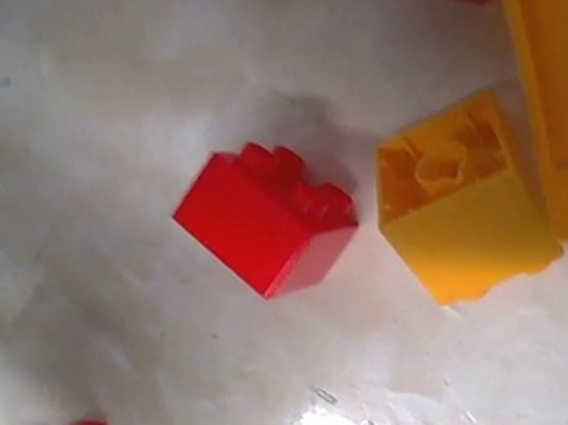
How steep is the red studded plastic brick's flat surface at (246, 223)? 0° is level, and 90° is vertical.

2°.

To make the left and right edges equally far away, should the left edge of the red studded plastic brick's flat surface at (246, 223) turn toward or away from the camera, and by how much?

Turn it toward the camera by 26°.

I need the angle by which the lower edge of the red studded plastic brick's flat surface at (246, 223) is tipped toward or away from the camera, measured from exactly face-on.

Away by 4°.

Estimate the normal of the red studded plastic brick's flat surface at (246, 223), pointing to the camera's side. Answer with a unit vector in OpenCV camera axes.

x=-0.39, y=0.05, z=-0.92

